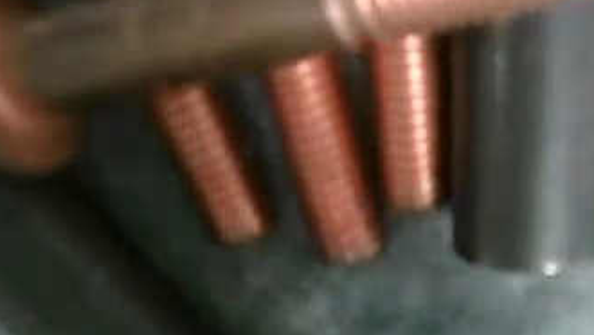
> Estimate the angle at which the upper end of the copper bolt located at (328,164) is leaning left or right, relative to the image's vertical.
17 degrees left
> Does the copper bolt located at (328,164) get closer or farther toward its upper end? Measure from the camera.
Closer
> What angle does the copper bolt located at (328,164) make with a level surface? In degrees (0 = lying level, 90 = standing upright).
1 degree
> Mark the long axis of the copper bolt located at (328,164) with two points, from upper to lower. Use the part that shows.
(295,60) and (358,261)
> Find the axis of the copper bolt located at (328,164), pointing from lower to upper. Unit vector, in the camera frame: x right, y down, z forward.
x=-0.29, y=-0.94, z=-0.17
